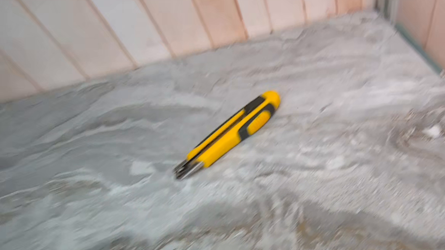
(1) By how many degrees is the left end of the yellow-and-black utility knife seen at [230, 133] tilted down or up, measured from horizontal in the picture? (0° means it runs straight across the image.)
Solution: 39 degrees down
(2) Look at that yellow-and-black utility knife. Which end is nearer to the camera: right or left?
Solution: left
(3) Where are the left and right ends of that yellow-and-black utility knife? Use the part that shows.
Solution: [175, 177] and [278, 94]
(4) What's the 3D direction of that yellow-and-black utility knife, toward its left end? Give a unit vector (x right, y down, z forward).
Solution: x=-0.76, y=0.62, z=-0.16
